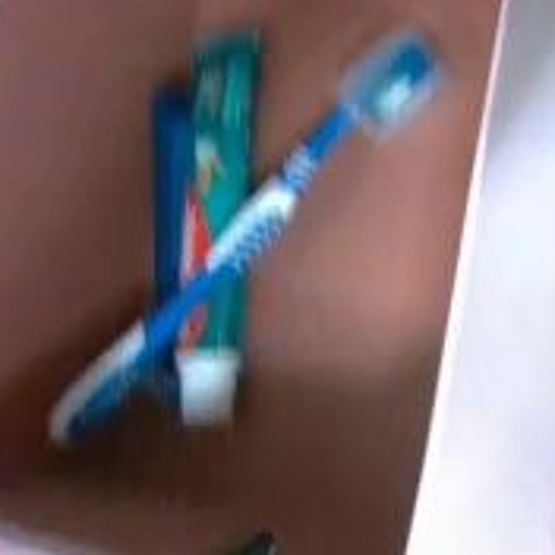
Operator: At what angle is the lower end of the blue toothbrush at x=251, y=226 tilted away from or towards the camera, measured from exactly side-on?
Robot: Away from the camera by 12 deg.
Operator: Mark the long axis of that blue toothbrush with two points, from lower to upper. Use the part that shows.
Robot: x=55, y=443 and x=421, y=38
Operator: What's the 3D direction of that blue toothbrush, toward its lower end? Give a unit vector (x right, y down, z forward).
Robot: [-0.61, 0.76, 0.23]
